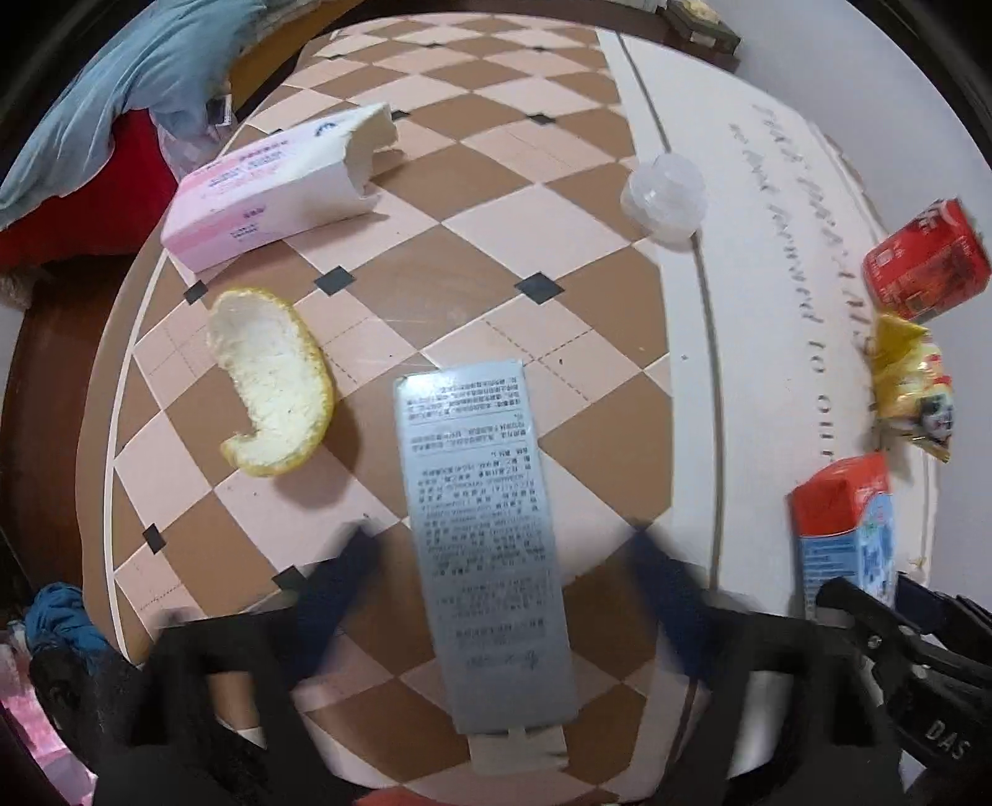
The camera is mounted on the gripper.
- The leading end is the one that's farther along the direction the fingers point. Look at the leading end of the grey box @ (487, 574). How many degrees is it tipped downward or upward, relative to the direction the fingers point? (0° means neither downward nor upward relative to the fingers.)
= 64 deg upward
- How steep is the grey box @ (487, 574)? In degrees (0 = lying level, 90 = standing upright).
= 0 deg
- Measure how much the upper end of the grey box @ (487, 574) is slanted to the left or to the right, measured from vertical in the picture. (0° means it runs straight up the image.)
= 9 deg to the left
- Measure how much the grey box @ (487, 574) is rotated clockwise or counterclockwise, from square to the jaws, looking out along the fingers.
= 10 deg counterclockwise
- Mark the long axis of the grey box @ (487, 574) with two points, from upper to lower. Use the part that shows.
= (457, 364) and (525, 776)
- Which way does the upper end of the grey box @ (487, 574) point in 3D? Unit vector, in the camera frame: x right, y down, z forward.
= x=-0.15, y=-0.96, z=0.22
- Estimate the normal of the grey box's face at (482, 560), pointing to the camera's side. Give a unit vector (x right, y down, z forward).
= x=0.03, y=-0.23, z=-0.97
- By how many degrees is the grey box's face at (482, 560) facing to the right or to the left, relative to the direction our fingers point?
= 2 deg to the right
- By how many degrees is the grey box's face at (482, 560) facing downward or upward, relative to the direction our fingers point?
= 26 deg upward
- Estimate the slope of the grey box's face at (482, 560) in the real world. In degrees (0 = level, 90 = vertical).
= 1 deg
